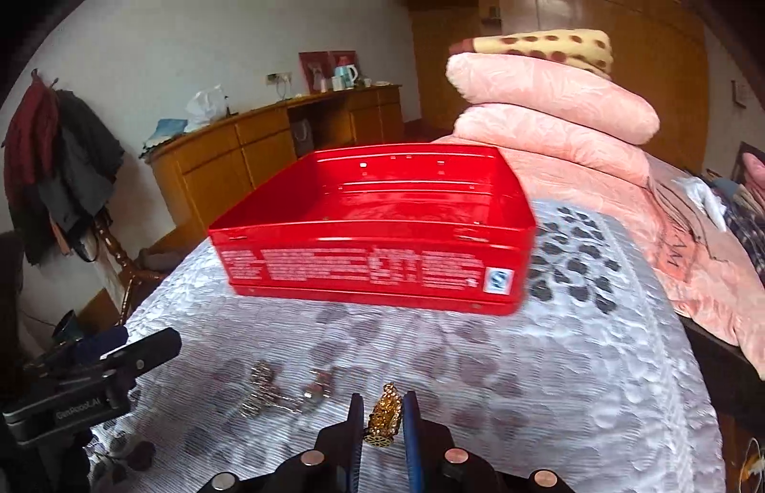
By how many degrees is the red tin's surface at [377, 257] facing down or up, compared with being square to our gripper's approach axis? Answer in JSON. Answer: {"direction": "down", "degrees": 33}
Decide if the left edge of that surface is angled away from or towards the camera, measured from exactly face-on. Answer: Away.
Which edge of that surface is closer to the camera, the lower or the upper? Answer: Upper.
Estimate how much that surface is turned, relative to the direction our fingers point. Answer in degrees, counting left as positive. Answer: 15
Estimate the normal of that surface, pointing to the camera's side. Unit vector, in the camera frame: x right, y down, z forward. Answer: [-0.22, 0.52, -0.82]
